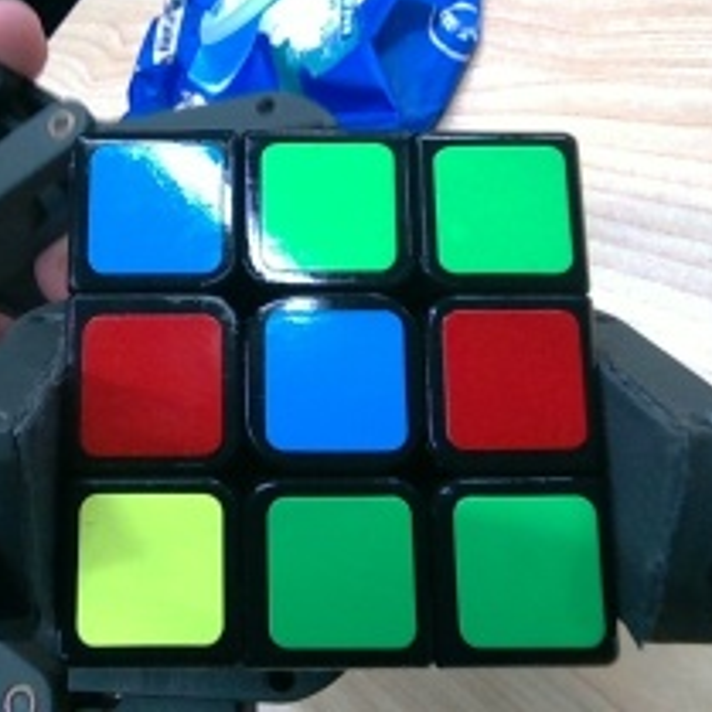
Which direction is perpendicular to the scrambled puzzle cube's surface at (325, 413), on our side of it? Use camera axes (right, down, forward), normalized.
[0.15, -0.13, -0.98]
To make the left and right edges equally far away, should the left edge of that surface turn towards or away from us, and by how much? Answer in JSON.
{"turn": "away", "degrees": 6}
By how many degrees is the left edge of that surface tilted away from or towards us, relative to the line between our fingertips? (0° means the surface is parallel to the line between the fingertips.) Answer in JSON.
{"direction": "none", "degrees": 0}
